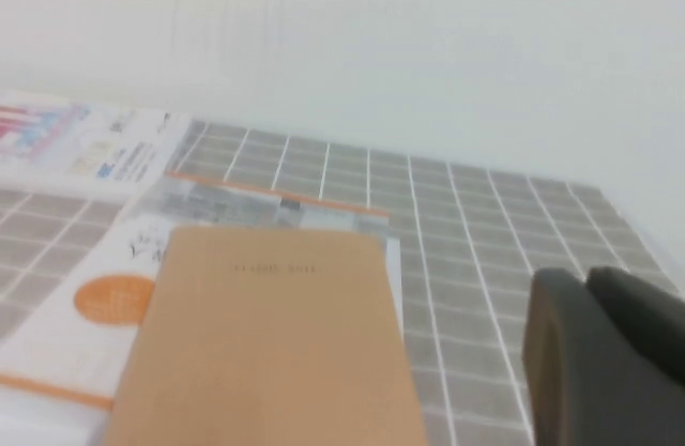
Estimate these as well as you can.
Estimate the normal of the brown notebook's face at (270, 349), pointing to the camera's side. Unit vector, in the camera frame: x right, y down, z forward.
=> [0.12, -0.87, -0.47]
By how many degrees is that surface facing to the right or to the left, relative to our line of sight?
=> 6° right
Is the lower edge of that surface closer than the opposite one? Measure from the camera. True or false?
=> True
